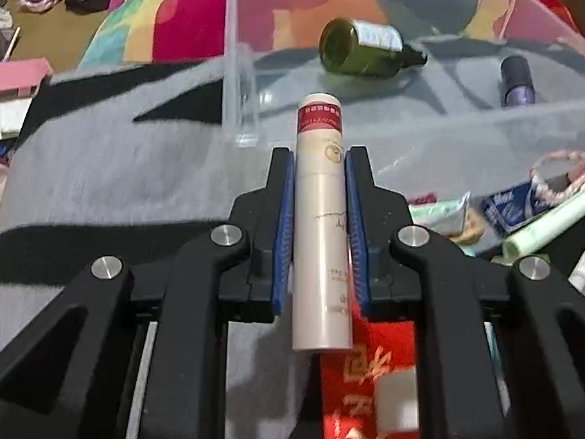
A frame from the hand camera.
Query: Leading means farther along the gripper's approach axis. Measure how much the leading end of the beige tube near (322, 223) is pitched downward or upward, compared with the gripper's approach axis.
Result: 26° up
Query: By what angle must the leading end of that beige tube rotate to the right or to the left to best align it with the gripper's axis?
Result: turn it 1° right
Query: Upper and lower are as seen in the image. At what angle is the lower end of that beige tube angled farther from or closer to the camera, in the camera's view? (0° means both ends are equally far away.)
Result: 28° closer
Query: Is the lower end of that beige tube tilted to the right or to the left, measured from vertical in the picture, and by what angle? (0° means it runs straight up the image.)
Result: 1° right
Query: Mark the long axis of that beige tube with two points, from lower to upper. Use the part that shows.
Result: (325, 350) and (319, 93)
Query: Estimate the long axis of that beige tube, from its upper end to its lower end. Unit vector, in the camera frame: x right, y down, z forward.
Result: (-0.02, 0.90, -0.43)
